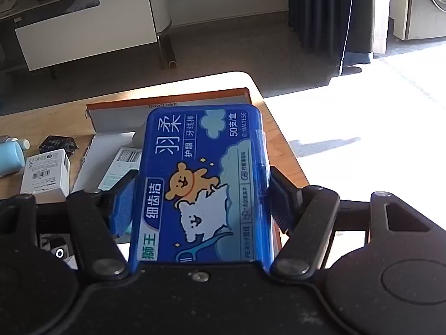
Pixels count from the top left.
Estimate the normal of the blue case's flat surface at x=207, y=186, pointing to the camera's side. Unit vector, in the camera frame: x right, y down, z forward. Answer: (-0.01, -0.50, -0.87)
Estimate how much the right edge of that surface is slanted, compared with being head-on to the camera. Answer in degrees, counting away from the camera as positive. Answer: -3
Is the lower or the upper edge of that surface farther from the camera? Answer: The upper edge.
